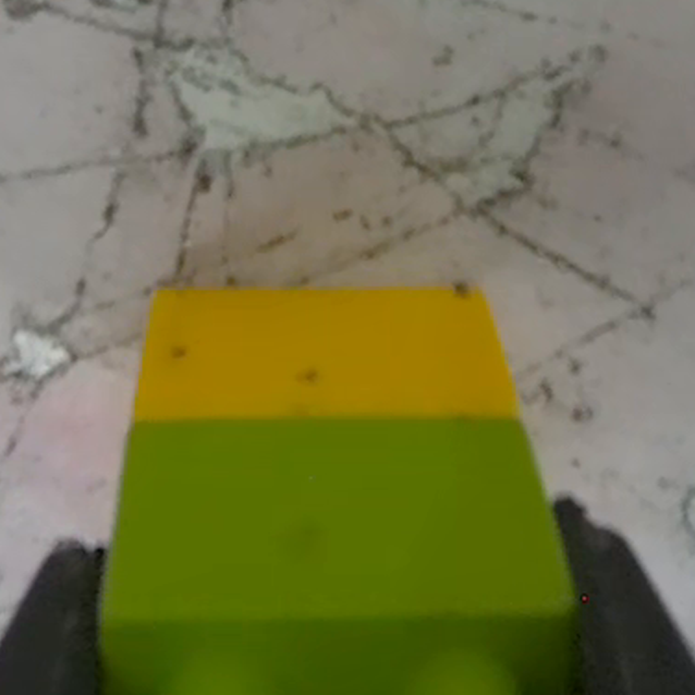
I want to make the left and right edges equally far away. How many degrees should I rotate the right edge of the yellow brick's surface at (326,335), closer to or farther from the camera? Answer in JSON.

{"turn": "closer", "degrees": 4}

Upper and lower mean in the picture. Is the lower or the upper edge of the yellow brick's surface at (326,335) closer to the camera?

Lower.

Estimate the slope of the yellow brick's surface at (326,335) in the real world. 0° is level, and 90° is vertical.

81 degrees.

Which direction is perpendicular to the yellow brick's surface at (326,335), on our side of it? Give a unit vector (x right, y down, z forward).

(0.05, -0.76, -0.65)

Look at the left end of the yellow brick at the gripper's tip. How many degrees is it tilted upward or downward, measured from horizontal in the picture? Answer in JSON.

{"direction": "none", "degrees": 0}

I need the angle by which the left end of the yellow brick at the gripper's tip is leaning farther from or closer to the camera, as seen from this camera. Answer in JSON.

{"direction": "closer", "degrees": 4}

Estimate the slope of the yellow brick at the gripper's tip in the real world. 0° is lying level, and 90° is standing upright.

0 degrees.

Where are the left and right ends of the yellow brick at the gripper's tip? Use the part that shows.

(135,356) and (513,354)

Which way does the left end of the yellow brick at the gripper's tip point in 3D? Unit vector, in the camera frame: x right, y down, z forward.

(-1.00, 0.01, -0.08)

